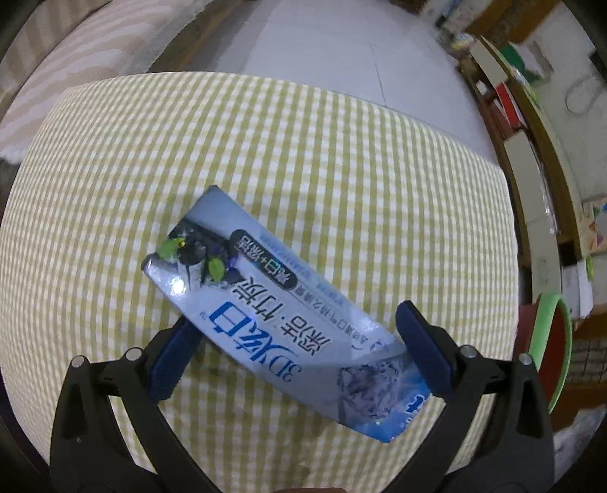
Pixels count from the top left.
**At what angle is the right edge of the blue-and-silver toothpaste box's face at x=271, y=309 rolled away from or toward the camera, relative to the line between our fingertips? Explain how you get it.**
Normal (right, down, forward): (0.22, -0.19, -0.96)
Line between the fingertips: (1.00, 0.01, 0.02)
Result: Away from the camera by 12 degrees

